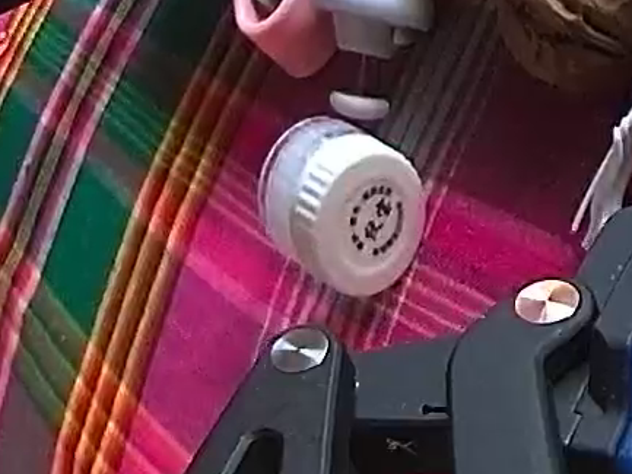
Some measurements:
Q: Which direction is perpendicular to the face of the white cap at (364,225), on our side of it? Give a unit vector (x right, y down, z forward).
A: (0.56, 0.33, -0.76)
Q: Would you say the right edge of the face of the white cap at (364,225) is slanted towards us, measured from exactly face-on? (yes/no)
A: No.
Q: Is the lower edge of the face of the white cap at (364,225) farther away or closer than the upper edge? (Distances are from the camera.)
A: Farther away.
